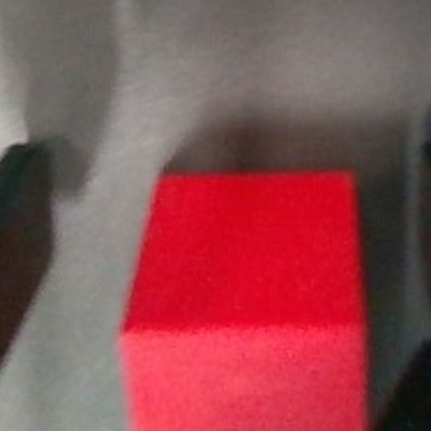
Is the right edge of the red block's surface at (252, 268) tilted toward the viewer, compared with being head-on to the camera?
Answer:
Yep.
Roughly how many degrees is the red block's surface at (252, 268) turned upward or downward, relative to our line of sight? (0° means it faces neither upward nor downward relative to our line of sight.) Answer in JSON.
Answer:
{"direction": "up", "degrees": 48}
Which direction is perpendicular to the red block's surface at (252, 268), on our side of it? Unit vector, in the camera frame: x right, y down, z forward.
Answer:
(-0.12, -0.77, -0.62)
